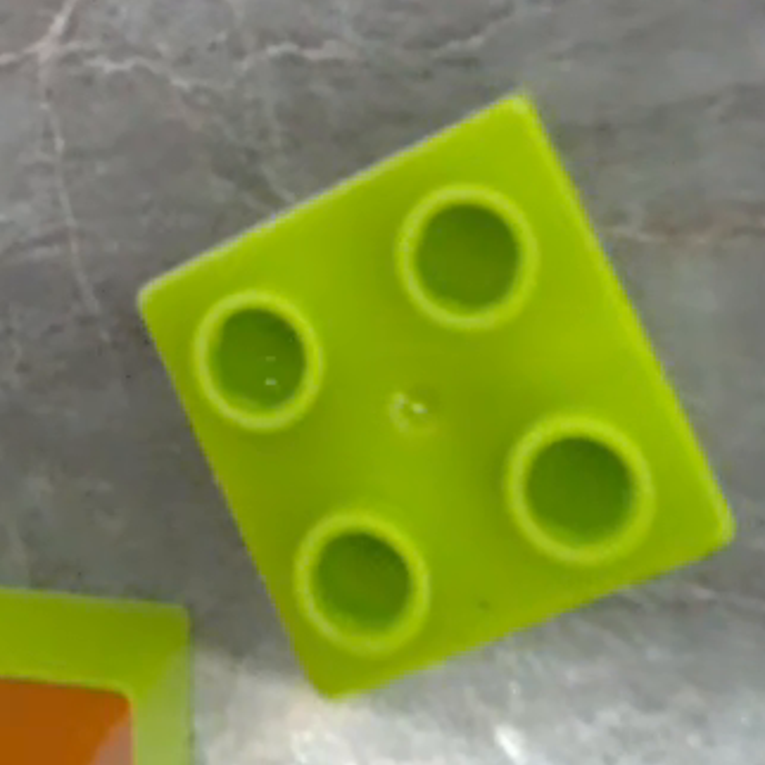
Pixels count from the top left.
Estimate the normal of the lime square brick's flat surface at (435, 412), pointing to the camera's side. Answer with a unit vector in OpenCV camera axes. [-0.13, 0.17, -0.98]
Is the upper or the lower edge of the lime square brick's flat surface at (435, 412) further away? Lower
